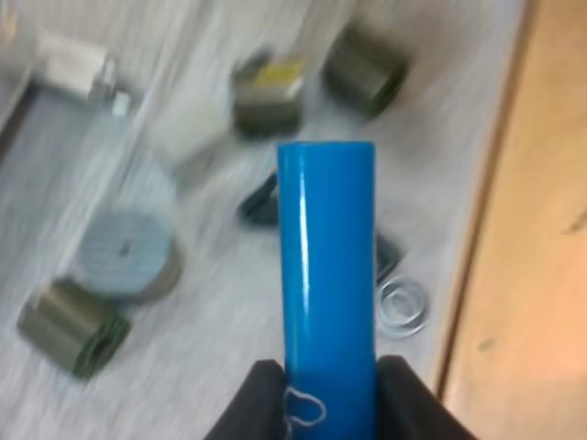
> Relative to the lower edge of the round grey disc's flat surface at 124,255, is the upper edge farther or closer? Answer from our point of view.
Farther
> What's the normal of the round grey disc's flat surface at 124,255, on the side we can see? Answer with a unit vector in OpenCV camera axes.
[-0.05, -0.35, -0.93]
